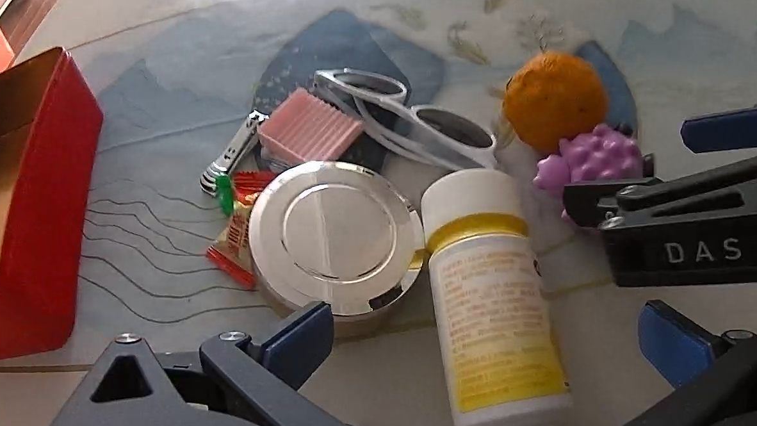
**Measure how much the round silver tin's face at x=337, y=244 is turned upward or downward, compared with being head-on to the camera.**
27° upward.

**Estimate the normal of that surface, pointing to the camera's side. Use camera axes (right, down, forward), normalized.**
[0.16, -0.51, -0.84]

